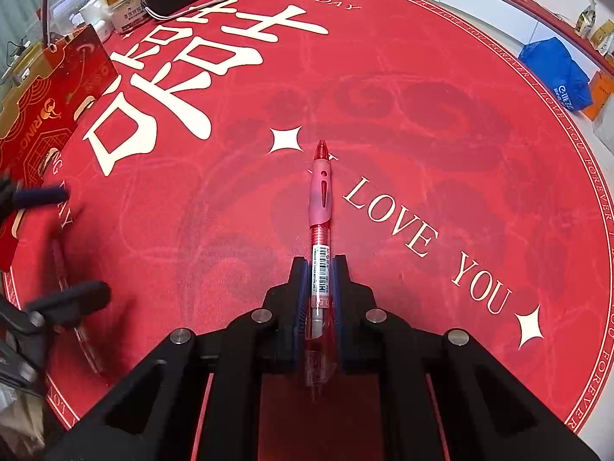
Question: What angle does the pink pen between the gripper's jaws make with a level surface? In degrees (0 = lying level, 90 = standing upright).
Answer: 0 deg

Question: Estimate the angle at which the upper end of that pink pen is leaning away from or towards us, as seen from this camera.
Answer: Away from us by 16 deg

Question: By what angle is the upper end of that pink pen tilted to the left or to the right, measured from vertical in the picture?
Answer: To the right by 1 deg

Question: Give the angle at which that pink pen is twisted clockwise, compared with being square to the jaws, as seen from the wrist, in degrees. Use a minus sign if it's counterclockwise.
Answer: 1

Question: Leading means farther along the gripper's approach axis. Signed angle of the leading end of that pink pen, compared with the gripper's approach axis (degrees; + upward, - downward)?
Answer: 48

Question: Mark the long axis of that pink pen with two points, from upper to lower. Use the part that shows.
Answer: (321, 140) and (319, 385)

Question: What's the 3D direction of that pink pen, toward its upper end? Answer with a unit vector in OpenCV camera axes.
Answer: [0.03, -0.94, 0.34]

